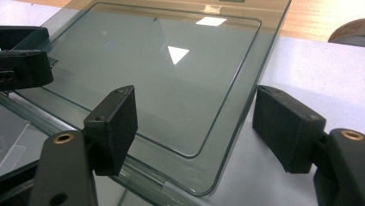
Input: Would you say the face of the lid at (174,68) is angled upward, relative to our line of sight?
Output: Yes.
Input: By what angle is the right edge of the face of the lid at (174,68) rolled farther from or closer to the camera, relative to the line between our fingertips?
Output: 15° closer.
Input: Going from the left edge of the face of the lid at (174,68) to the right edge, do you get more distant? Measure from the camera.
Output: No.
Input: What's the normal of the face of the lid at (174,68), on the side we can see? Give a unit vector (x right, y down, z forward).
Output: x=-0.25, y=-0.43, z=-0.87
